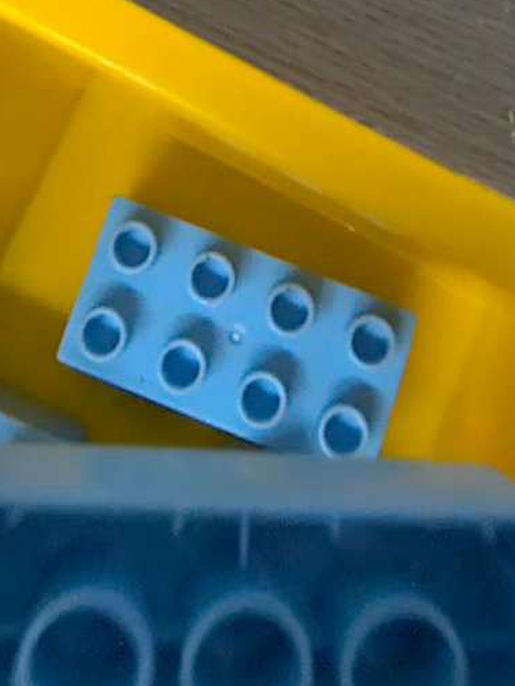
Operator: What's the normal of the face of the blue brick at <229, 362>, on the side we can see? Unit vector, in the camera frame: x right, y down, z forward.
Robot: [0.01, 0.03, -1.00]
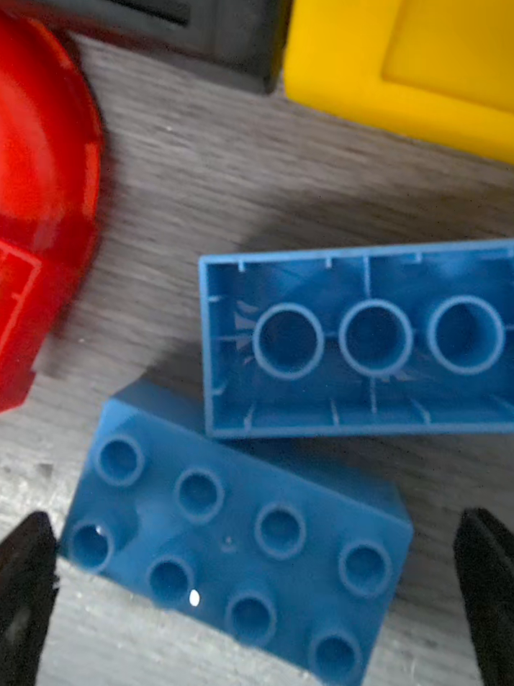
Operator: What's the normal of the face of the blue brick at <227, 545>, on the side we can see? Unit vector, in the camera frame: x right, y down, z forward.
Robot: [-0.07, 0.08, -0.99]
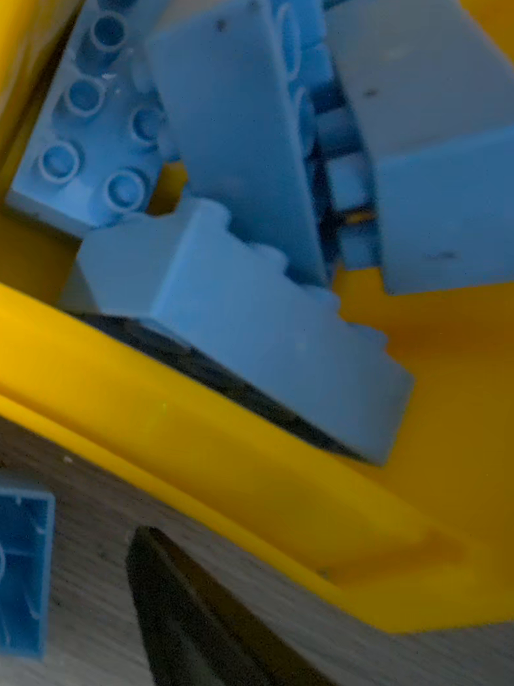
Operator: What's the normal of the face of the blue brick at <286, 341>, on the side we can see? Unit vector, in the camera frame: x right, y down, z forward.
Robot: [0.74, 0.14, -0.66]
